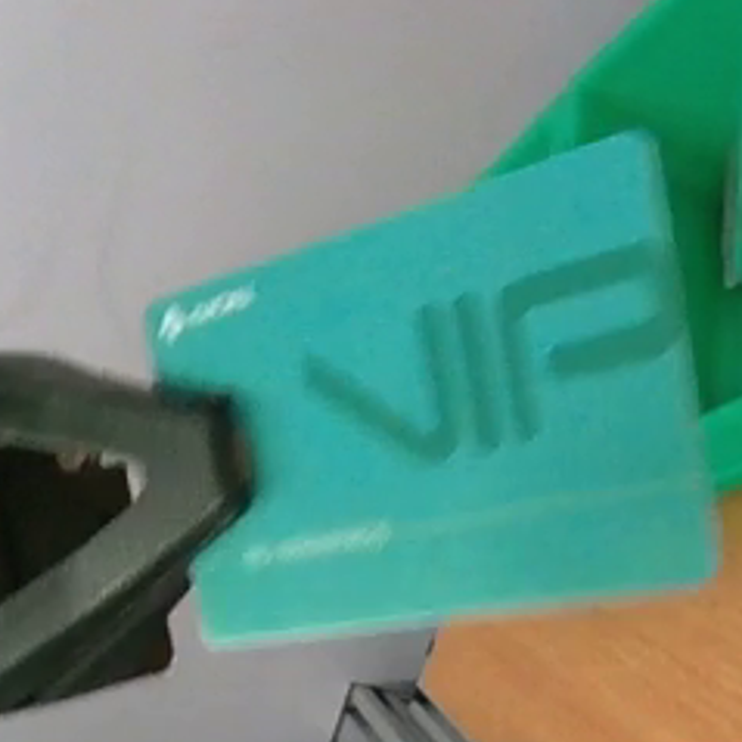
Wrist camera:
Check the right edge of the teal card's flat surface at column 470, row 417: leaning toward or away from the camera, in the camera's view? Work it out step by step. Normal (right, down, forward): x=-0.57, y=-0.04, z=-0.82
Result: toward the camera
